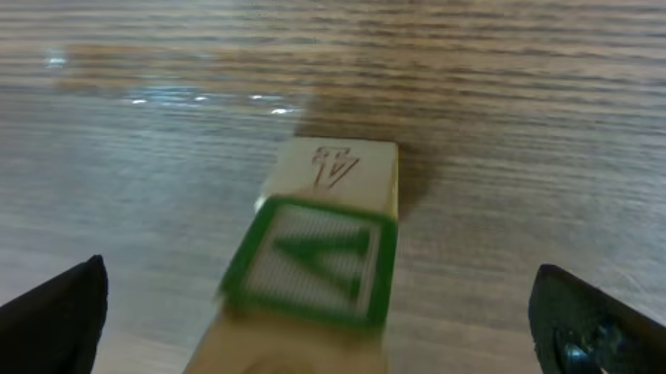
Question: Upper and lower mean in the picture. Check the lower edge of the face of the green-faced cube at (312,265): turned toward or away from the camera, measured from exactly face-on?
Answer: toward

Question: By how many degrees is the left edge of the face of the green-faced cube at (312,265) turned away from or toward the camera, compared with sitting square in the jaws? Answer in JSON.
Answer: {"direction": "away", "degrees": 4}

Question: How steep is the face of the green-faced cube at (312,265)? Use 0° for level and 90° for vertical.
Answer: 88°

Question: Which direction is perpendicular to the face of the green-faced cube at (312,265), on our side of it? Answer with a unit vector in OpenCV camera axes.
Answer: (-0.05, -0.79, -0.62)

